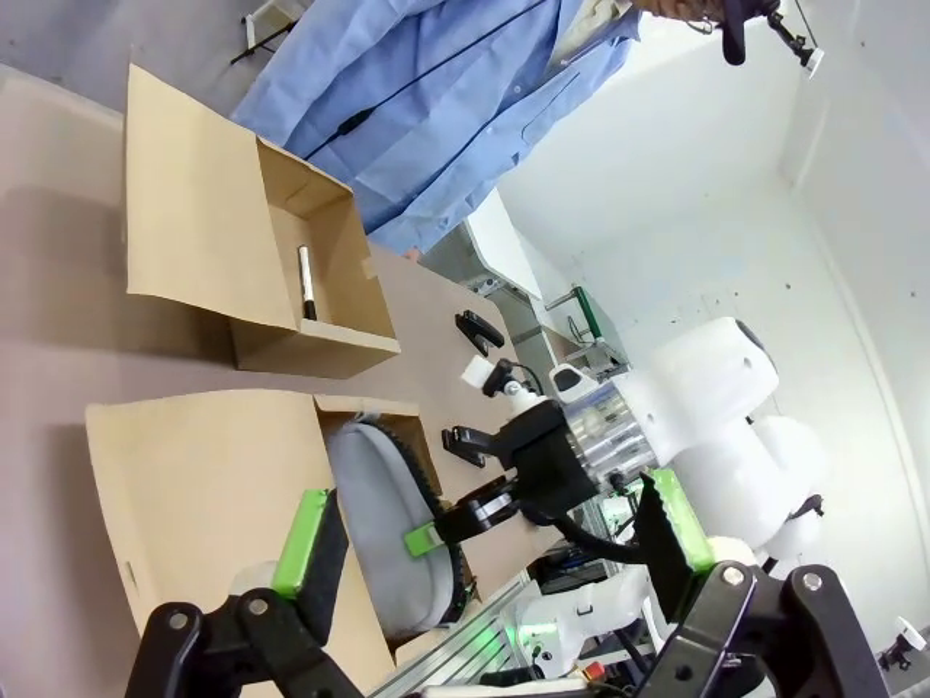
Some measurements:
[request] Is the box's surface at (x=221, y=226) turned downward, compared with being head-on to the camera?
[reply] No
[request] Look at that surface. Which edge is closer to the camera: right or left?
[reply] Left
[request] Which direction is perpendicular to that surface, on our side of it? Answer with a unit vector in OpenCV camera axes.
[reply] (0.88, -0.40, -0.25)
